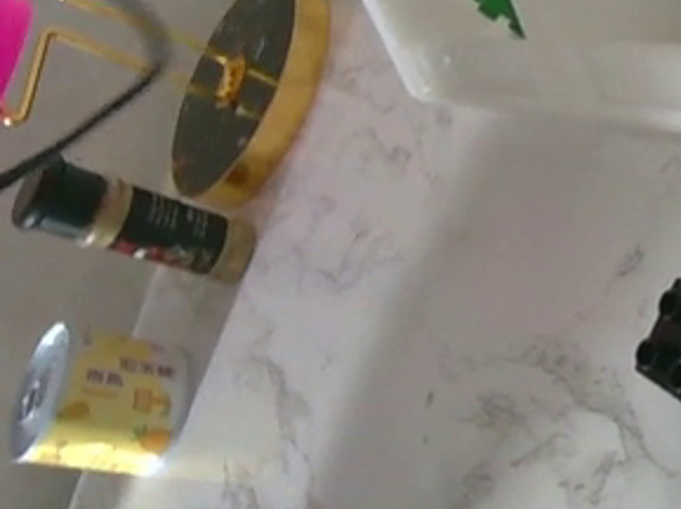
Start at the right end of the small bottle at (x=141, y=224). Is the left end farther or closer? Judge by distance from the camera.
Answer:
closer
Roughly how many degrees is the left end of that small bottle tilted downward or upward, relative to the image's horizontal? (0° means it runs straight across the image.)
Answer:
18 degrees upward
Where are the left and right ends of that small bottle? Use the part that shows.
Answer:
(x=20, y=185) and (x=249, y=258)
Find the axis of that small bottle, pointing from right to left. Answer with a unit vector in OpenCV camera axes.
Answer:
(-0.85, -0.32, -0.42)
